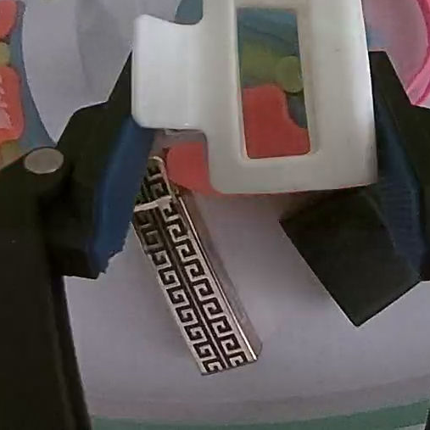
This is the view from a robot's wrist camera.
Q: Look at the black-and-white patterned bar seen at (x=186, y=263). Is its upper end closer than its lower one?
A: Yes.
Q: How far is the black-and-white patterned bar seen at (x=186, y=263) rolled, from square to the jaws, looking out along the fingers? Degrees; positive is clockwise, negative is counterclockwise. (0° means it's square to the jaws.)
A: -27
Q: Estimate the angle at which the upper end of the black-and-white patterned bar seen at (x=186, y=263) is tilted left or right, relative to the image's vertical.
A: Left by 24 deg.
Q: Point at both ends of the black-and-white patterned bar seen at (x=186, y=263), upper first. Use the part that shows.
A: (x=141, y=154) and (x=237, y=369)
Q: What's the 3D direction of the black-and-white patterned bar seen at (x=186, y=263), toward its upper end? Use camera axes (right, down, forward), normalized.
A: [-0.36, -0.92, -0.11]
